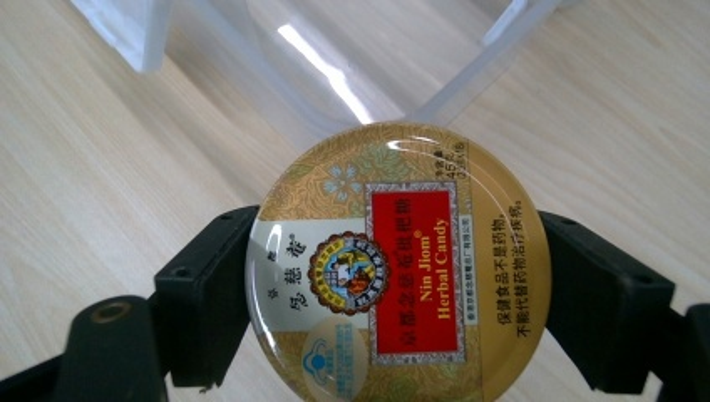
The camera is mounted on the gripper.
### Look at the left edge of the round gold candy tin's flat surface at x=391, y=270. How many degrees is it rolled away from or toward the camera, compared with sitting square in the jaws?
toward by 1 deg

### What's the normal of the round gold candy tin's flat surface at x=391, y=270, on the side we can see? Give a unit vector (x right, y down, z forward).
[0.03, -0.11, -0.99]

